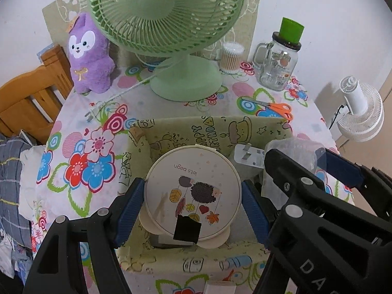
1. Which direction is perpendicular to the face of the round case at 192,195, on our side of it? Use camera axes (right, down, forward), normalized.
[0.03, -0.36, -0.93]
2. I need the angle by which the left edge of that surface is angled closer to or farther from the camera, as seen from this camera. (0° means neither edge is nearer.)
0°
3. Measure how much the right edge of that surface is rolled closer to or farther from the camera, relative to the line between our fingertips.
1° closer
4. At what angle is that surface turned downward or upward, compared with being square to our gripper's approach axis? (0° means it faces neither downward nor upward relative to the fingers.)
39° up
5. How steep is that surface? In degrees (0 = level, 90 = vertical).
8°
